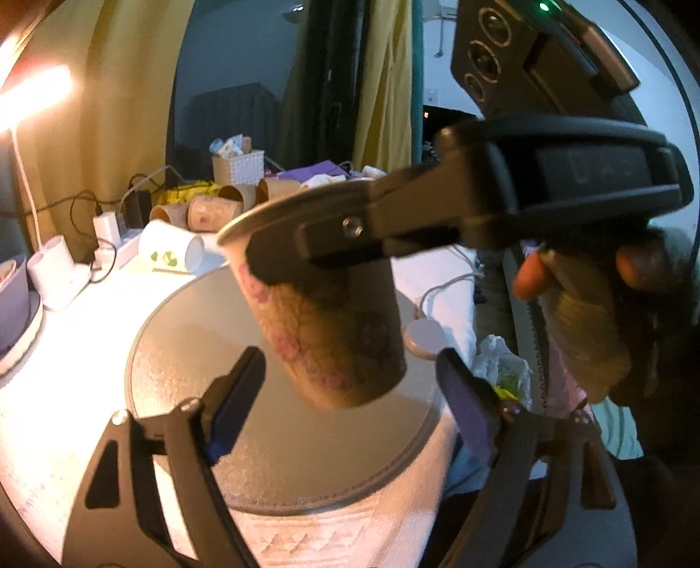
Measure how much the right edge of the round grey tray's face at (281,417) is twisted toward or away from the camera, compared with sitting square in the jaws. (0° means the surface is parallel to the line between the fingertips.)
Away from the camera by 5 deg

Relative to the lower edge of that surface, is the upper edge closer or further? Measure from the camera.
Further

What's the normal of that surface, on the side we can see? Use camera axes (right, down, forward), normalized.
x=0.09, y=-0.83, z=-0.55

